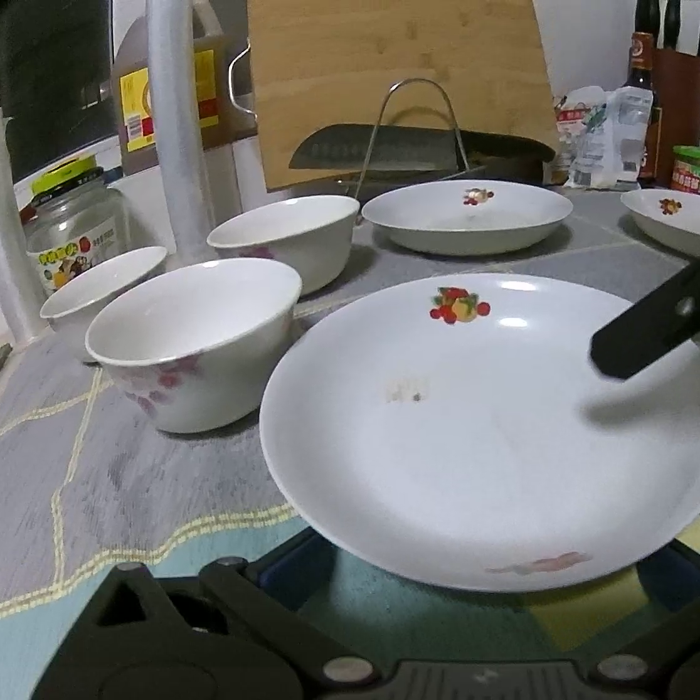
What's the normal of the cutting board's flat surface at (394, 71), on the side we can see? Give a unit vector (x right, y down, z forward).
(0.24, 0.15, -0.96)
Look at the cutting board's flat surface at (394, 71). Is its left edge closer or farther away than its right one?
Closer
